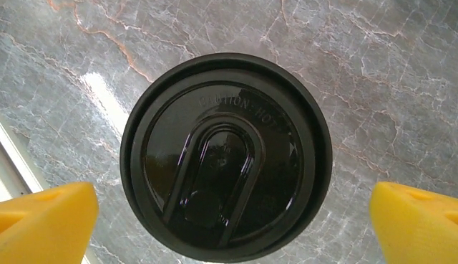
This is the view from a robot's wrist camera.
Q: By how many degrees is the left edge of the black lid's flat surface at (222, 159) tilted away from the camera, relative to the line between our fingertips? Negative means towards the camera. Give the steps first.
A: Normal (right, down, forward): x=-0.07, y=0.07, z=-1.00
Line between the fingertips: x=1.00, y=0.00, z=-0.01
Result: 3
